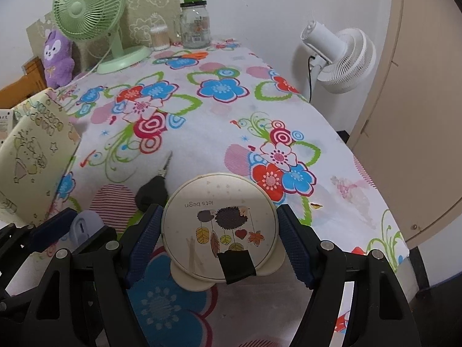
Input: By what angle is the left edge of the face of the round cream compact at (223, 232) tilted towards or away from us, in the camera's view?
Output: 0°.
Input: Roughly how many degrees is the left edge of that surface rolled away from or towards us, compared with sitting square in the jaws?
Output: Away by 1°.
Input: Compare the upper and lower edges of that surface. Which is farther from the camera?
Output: Upper.
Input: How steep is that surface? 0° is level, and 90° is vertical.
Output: 4°.
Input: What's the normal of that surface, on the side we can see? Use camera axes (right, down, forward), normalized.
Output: (0.03, -0.54, -0.84)
